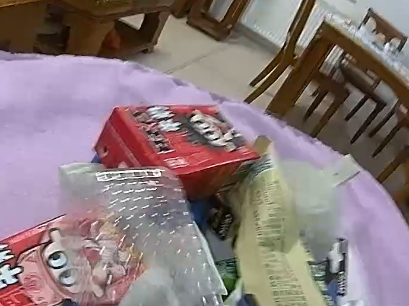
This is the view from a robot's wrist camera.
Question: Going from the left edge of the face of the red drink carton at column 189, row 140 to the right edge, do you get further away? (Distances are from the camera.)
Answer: yep

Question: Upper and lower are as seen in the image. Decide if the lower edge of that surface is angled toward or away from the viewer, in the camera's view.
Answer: toward

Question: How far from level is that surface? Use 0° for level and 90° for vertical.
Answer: 6°

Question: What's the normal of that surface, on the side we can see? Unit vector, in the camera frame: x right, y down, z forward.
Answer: [0.37, -0.75, -0.55]

